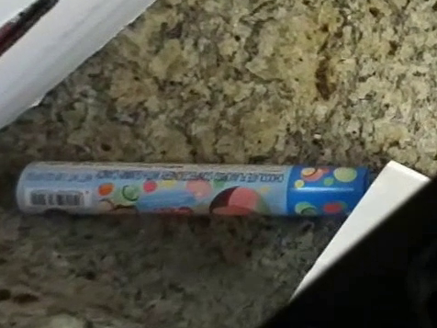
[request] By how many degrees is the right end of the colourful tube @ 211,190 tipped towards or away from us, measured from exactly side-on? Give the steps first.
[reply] Ends: right 370,191; left 15,189
Axis, left to right (right, down, forward): [0.95, 0.05, -0.30]
Result: 19 degrees towards us.
